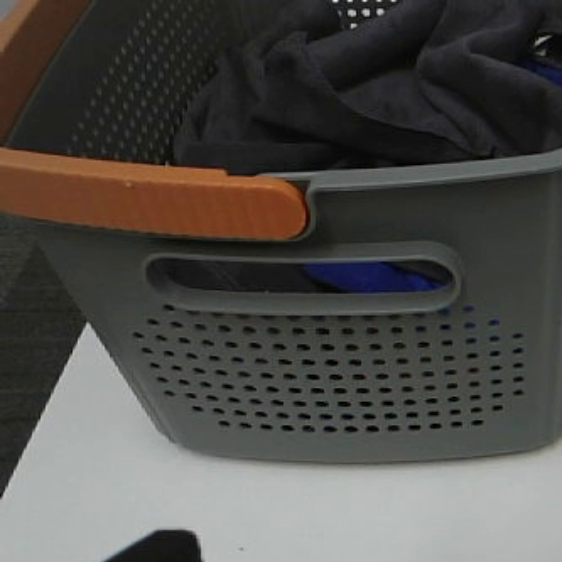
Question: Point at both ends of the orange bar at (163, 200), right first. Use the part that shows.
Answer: (306, 212) and (0, 186)

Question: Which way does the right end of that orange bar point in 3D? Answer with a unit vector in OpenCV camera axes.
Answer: [0.94, 0.07, -0.34]

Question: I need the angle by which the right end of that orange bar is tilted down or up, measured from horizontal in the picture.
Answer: 5° down.

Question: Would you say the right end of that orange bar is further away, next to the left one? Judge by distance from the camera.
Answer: No.

